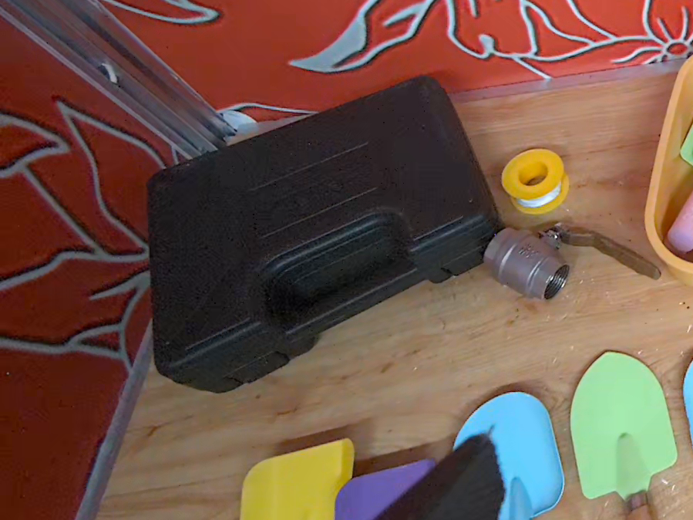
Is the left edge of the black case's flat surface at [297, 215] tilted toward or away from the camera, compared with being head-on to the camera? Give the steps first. Normal (right, down, forward): [-0.47, -0.46, -0.75]
Result: Away.
